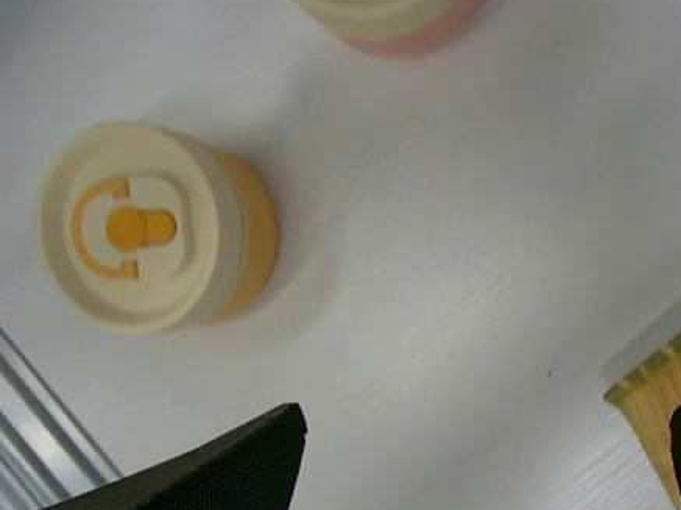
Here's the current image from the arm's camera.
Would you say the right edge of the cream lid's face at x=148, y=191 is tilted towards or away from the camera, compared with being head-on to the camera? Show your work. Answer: Normal (right, down, forward): [-0.42, -0.05, -0.91]
Result: towards
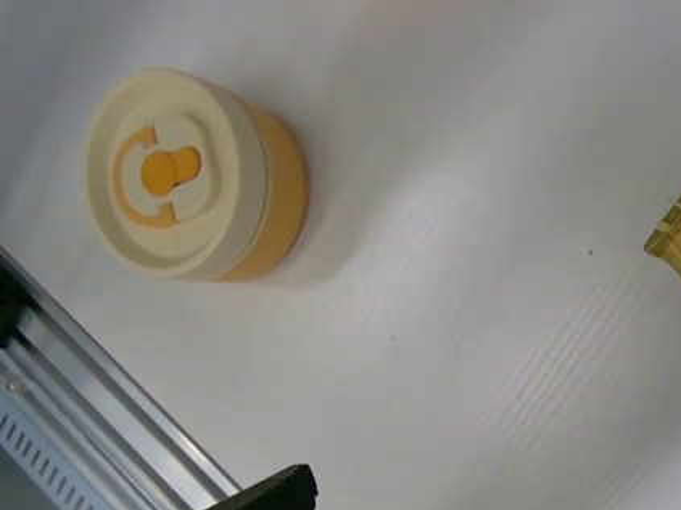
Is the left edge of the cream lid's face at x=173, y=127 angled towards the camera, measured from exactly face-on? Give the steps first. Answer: Normal (right, down, forward): [-0.54, -0.11, -0.84]
Result: nope
